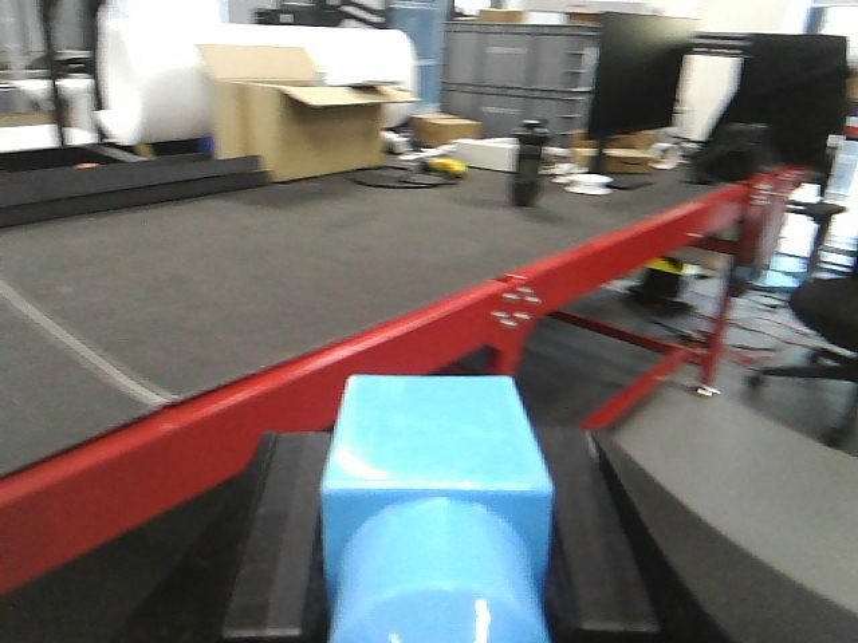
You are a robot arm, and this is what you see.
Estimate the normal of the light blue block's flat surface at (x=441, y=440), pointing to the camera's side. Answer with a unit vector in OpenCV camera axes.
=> x=0.08, y=-0.92, z=-0.39
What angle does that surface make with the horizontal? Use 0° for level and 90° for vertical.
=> 3 degrees
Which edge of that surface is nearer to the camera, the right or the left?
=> the left edge
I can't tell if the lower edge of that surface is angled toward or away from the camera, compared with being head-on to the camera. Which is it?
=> toward the camera
